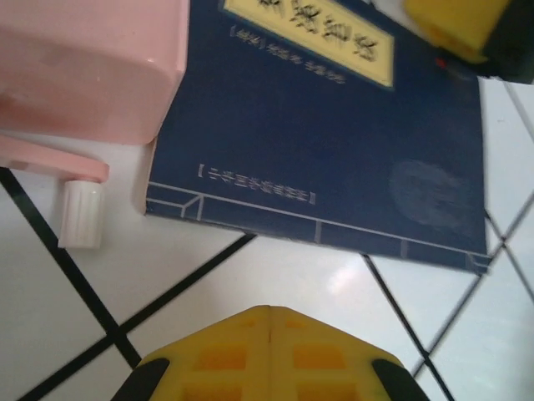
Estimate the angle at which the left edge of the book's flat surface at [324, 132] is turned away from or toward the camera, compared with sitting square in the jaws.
toward by 28°
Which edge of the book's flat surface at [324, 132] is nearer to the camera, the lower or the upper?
lower
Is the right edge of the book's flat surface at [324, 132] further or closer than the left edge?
further
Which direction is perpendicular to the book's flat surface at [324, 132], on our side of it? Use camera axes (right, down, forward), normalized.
(0.46, -0.17, -0.87)
